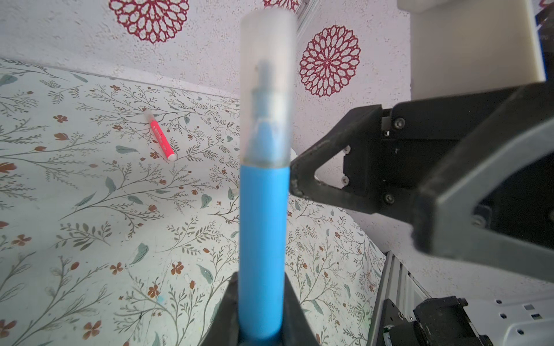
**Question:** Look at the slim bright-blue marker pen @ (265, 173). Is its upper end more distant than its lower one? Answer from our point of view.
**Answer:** no

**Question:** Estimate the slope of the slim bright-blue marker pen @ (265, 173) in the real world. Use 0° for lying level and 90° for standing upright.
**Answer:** 48°

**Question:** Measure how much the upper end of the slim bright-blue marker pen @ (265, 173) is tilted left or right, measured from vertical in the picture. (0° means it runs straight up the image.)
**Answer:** right by 1°

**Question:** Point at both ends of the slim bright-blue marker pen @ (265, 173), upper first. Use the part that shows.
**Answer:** (266, 7) and (263, 341)

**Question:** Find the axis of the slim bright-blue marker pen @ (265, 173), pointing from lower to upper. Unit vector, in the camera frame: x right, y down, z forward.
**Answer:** x=0.02, y=-0.98, z=-0.17

